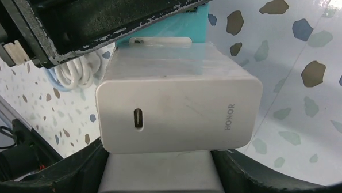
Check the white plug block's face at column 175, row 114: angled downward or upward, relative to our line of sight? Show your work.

Normal (right, down, forward): x=0.09, y=0.35, z=-0.93
Result: Downward.

